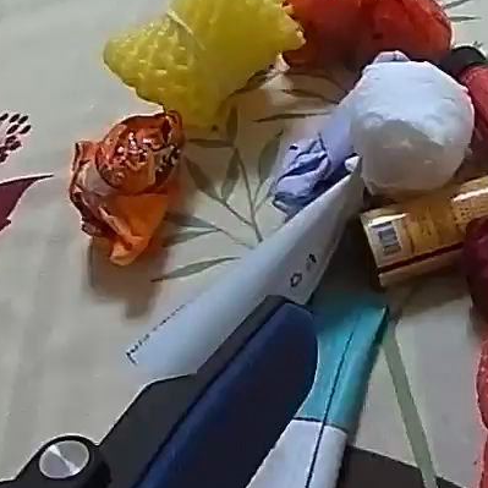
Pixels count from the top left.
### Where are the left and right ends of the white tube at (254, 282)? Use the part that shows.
(141, 374) and (371, 190)

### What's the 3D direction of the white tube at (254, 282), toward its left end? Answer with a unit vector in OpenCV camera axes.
x=-0.79, y=0.59, z=-0.15

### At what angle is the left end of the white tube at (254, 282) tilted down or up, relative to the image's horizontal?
down by 39°

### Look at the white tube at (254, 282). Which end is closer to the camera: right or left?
the left end

